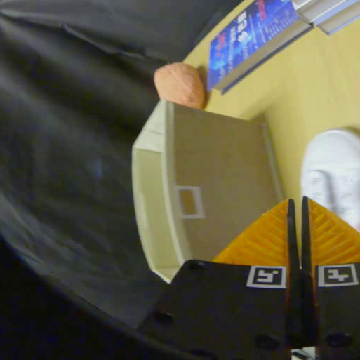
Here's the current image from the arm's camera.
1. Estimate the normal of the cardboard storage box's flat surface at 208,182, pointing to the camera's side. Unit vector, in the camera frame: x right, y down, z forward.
x=0.40, y=-0.18, z=-0.90
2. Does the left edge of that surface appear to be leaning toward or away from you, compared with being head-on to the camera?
toward me
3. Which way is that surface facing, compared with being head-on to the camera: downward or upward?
upward
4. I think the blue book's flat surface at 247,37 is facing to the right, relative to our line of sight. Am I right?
no
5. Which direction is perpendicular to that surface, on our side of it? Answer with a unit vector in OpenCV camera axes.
x=-0.93, y=-0.03, z=-0.37
